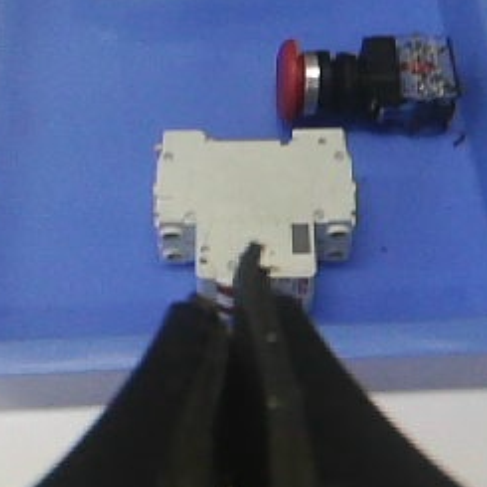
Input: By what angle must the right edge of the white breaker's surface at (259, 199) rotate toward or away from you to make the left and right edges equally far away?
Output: 0°
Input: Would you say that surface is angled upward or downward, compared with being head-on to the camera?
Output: up
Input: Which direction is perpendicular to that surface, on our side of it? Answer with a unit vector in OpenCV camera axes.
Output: [-0.01, -0.45, -0.89]
